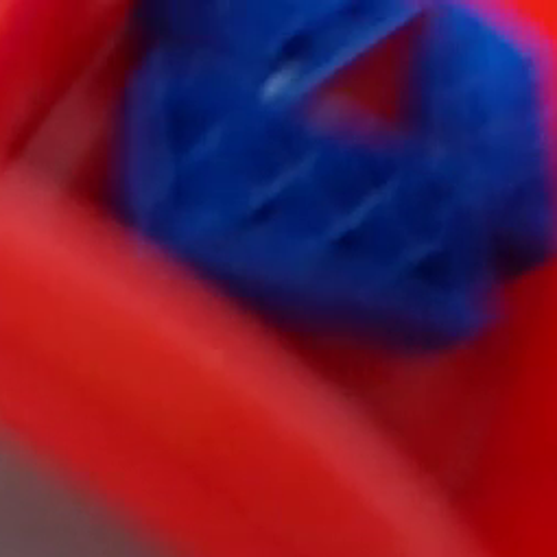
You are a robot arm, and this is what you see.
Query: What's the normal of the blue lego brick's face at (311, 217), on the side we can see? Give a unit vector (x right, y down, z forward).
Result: [0.46, -0.30, -0.84]
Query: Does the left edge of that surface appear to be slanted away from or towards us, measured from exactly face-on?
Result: Towards
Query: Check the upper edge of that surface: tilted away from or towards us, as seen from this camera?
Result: Away
